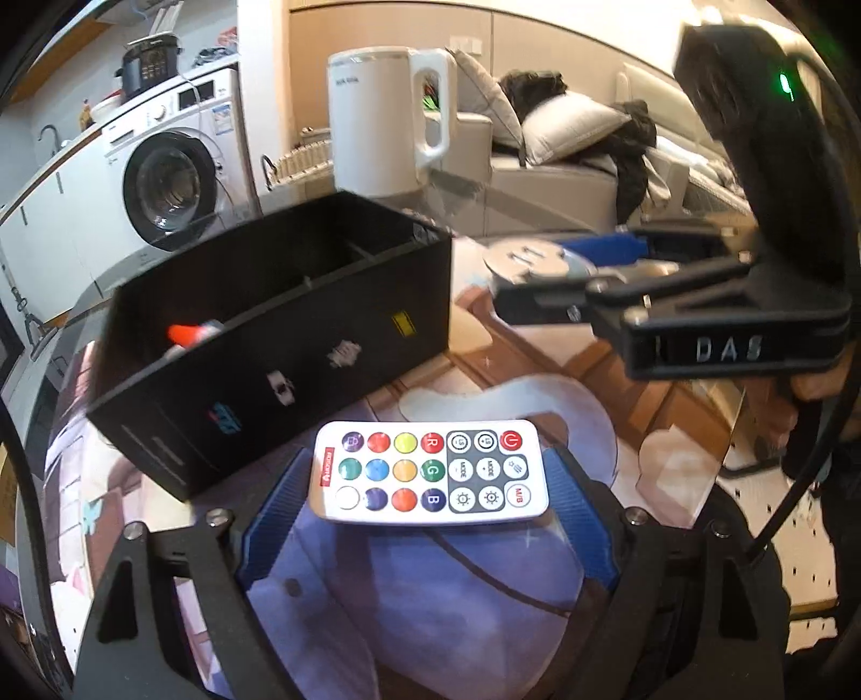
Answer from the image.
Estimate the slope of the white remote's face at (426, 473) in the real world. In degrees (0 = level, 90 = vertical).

8 degrees

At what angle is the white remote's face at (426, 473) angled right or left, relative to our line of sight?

1 degree right

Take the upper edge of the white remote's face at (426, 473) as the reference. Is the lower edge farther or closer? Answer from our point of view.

closer

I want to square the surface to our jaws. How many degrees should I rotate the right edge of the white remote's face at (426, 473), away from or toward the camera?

turn it 1 degree toward the camera

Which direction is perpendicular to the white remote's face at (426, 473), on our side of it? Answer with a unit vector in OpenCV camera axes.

(0.03, -0.63, -0.77)

